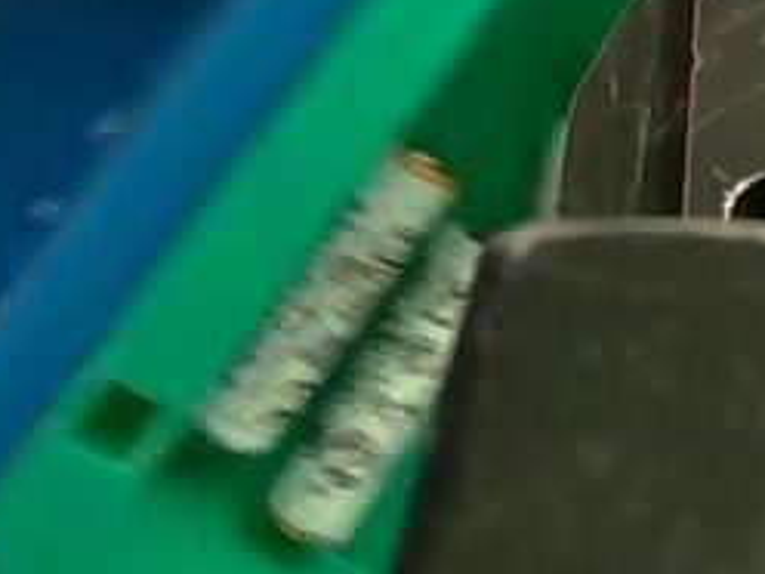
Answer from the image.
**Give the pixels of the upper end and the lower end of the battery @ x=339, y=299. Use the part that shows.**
x=435, y=161 and x=232, y=453

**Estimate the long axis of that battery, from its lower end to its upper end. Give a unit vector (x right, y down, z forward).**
x=0.55, y=-0.83, z=-0.07

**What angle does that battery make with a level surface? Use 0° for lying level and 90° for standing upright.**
10 deg

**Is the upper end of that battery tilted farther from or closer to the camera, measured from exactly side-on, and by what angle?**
5 deg closer

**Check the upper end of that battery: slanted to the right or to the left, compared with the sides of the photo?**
Right

